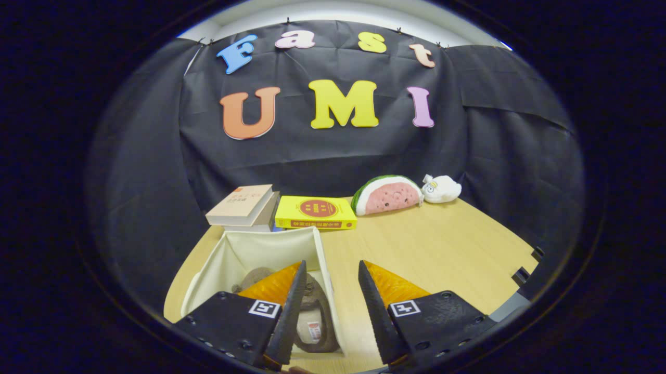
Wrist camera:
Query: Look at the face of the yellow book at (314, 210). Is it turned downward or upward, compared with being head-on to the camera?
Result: Up.
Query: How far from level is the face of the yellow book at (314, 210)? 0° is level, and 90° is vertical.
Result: 10 degrees.
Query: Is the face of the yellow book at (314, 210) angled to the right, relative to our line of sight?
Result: Yes.
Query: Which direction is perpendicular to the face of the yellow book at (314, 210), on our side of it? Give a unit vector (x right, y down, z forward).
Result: (0.14, -0.91, -0.38)
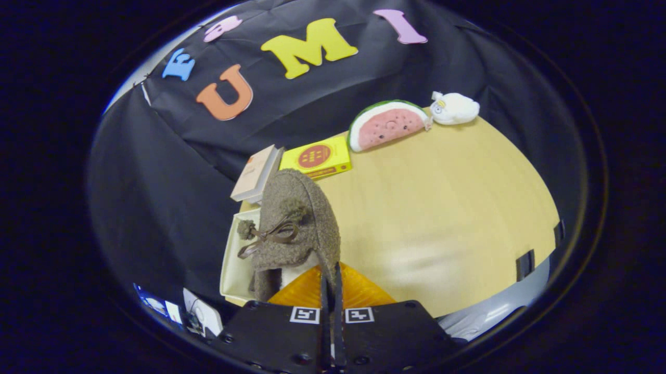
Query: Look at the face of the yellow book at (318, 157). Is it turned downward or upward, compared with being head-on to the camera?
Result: Up.
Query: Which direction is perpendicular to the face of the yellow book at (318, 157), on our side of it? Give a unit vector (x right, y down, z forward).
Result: (-0.27, -0.58, -0.77)
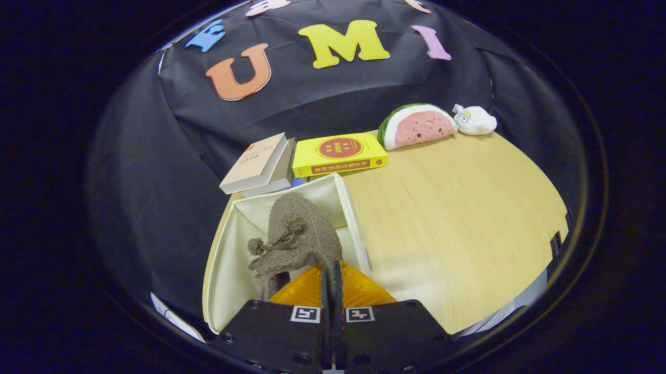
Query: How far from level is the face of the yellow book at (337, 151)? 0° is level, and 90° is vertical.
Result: 9 degrees.
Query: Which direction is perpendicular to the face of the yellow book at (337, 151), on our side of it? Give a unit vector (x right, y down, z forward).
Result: (-0.10, -0.69, -0.72)
